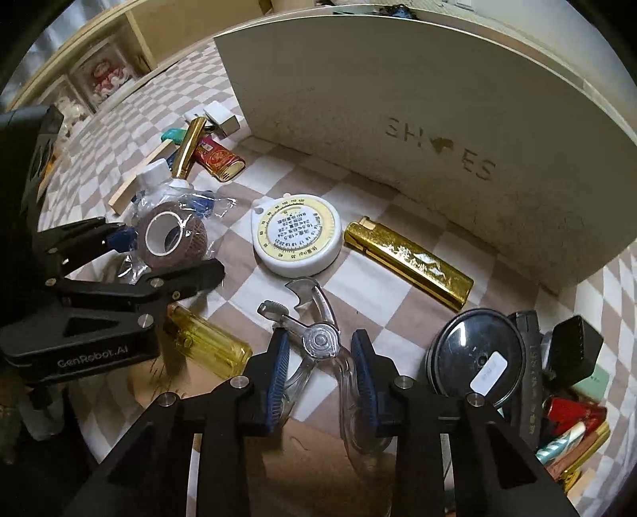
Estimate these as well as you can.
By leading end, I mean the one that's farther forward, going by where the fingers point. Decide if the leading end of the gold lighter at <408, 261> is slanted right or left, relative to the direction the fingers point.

Left.

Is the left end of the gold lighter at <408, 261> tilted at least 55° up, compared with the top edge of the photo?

No.

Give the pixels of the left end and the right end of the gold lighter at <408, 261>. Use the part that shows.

<348, 224> and <466, 300>

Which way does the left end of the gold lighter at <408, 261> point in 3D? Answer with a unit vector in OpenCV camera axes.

x=-0.77, y=-0.52, z=0.37

